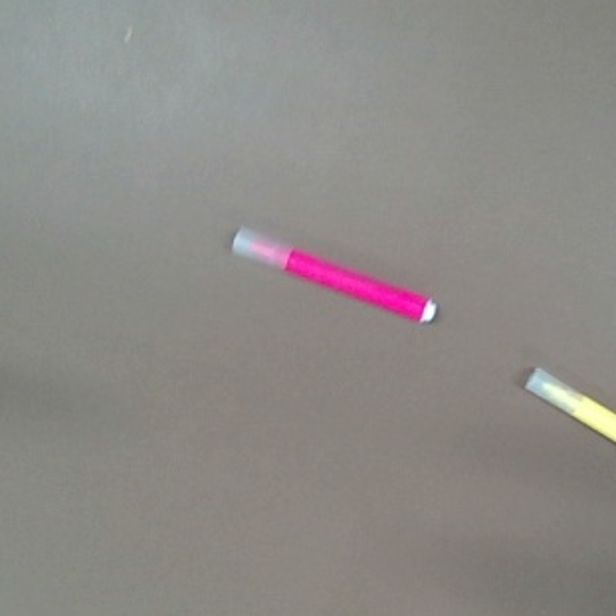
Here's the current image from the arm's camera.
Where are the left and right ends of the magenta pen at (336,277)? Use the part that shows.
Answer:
(234,239) and (435,314)
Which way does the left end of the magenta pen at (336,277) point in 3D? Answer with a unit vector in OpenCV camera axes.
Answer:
x=-0.93, y=-0.34, z=0.14
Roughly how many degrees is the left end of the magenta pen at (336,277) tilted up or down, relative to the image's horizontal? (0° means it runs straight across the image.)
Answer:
up by 21 degrees
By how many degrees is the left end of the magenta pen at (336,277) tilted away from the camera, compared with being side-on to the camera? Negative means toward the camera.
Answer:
7
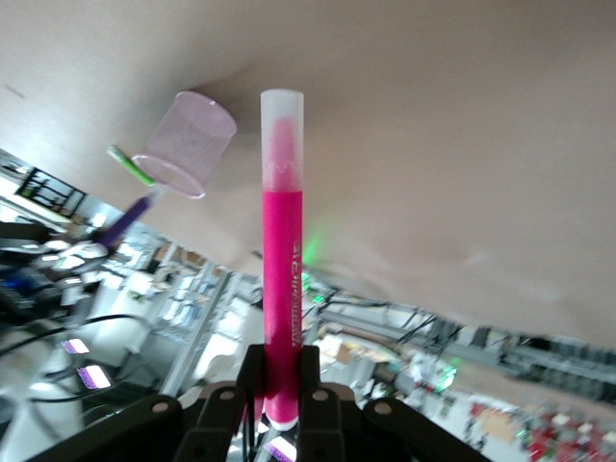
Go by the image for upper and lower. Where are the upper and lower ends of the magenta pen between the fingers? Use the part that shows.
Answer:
(283,90) and (282,430)
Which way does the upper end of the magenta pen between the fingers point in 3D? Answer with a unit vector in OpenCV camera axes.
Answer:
x=0.01, y=-1.00, z=-0.09
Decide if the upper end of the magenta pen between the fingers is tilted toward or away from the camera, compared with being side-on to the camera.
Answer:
toward
